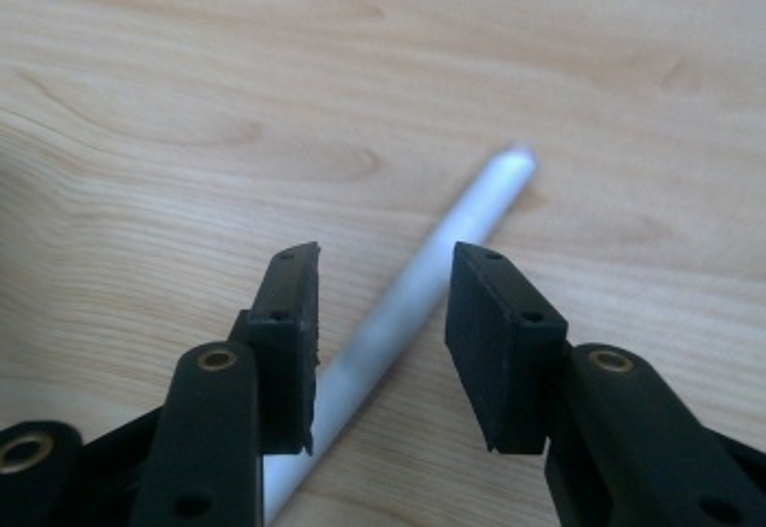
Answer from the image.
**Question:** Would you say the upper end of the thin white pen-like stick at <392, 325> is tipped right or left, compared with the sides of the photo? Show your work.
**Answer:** Ends: upper <520, 144>; lower <259, 513>
Result: right

